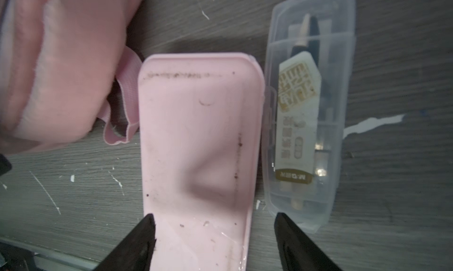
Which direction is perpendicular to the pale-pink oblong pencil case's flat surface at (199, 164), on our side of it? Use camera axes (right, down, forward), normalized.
(-0.25, 0.19, -0.95)
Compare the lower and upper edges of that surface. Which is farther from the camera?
the lower edge
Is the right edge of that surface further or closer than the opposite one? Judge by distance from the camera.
closer
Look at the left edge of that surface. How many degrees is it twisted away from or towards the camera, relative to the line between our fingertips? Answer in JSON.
{"direction": "away", "degrees": 18}
